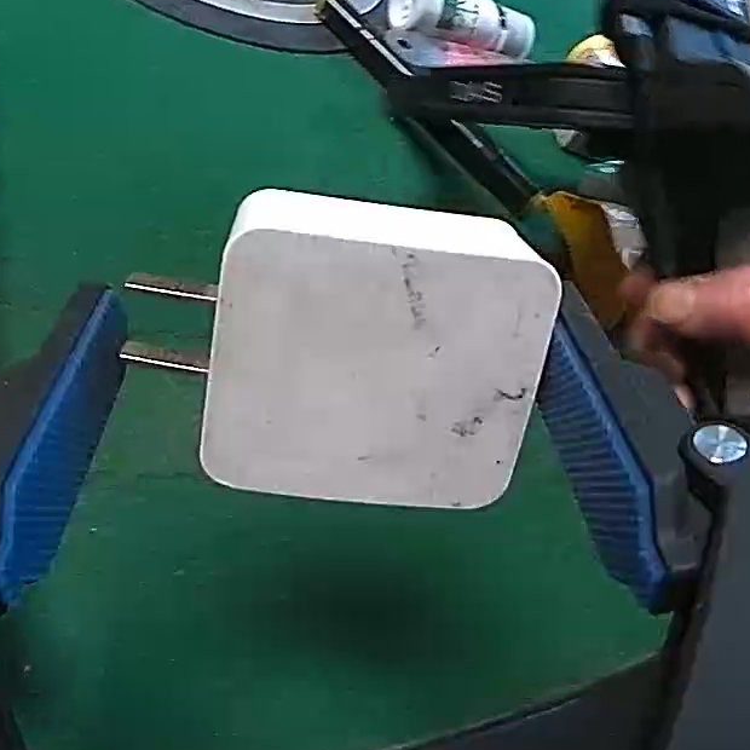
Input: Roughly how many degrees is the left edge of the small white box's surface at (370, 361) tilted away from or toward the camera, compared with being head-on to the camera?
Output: 0°
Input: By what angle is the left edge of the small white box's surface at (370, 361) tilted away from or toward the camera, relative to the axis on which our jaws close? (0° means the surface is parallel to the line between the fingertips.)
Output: Away by 4°
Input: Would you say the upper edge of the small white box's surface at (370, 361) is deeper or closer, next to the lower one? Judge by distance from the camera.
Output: Closer
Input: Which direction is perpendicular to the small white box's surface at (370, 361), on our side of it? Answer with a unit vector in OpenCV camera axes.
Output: x=0.00, y=0.33, z=-0.95
